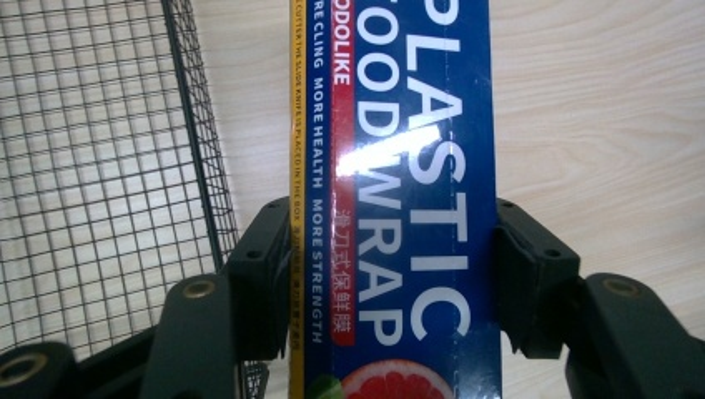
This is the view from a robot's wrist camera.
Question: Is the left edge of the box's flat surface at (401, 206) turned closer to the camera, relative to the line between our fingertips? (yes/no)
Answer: Yes.

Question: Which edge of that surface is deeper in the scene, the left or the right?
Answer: Right.

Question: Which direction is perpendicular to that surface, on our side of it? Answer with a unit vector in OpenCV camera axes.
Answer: x=0.15, y=-0.15, z=-0.98

